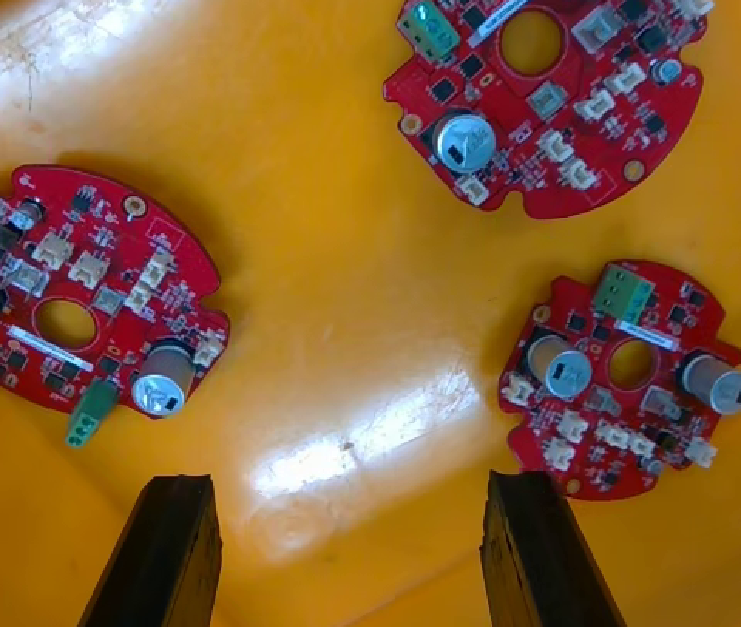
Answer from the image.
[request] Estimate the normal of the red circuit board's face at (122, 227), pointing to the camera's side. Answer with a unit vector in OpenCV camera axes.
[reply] x=0.01, y=0.57, z=-0.82
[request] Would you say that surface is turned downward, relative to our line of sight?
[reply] Yes.
